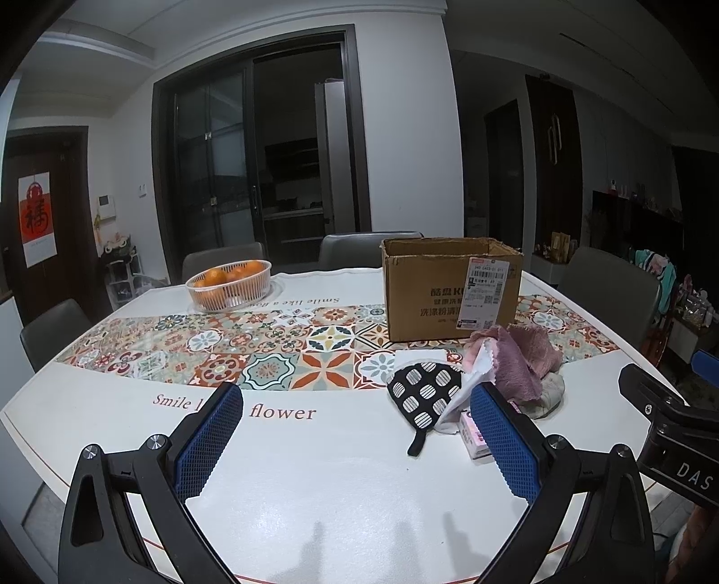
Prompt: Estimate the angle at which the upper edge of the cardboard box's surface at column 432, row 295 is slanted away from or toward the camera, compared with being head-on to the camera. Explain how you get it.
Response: Normal (right, down, forward): [-0.04, 0.38, -0.92]
Result: 23 deg toward

